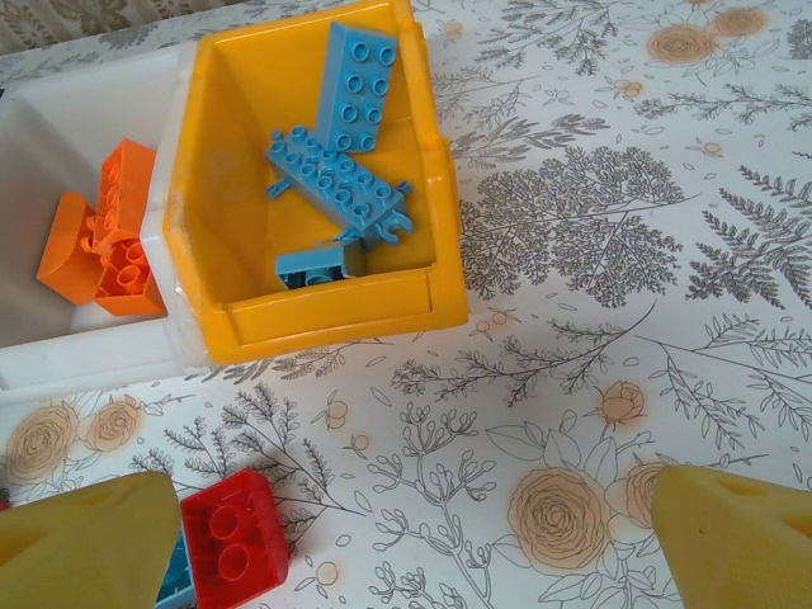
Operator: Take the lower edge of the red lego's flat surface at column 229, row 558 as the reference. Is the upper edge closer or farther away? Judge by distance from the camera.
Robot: farther away
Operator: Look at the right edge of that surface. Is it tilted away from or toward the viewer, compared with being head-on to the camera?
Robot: toward
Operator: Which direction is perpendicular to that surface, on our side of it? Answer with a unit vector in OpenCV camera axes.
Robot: x=-0.15, y=-0.58, z=-0.80
